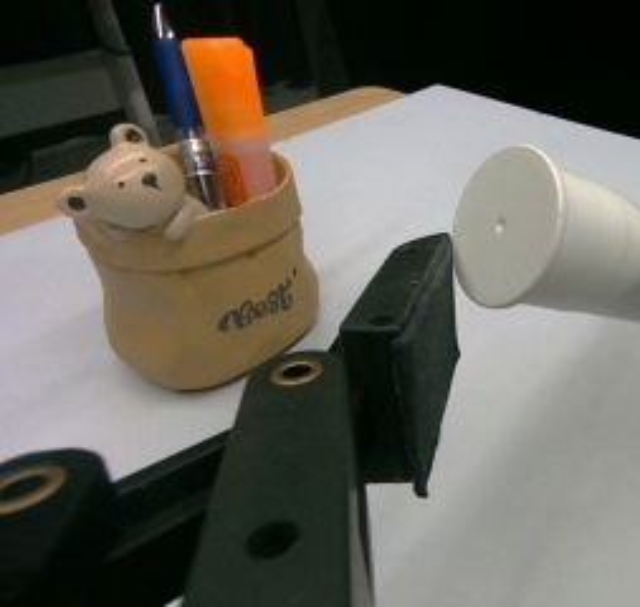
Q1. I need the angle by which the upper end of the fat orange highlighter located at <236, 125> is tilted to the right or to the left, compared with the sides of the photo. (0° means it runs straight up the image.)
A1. 13° left

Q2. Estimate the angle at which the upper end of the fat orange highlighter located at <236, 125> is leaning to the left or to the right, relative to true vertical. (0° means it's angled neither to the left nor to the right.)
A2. 1° right

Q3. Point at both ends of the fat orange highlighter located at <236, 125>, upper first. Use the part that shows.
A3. <216, 38> and <255, 203>

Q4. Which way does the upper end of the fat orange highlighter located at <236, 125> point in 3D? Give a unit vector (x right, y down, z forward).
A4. [-0.18, -0.92, -0.35]

